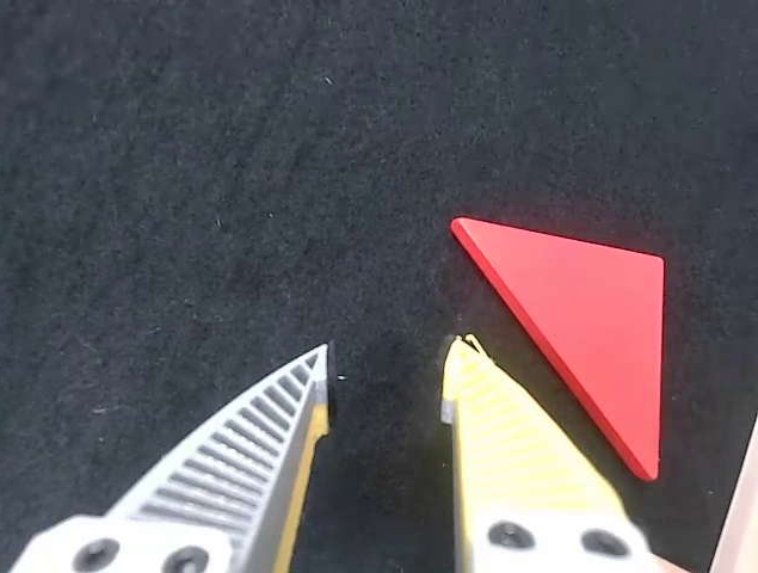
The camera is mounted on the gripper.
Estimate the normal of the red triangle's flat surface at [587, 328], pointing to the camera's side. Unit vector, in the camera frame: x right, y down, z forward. [0.18, -0.19, -0.96]
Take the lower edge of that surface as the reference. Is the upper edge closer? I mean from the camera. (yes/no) no
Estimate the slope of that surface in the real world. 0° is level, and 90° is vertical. 1°
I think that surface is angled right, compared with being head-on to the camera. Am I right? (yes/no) yes
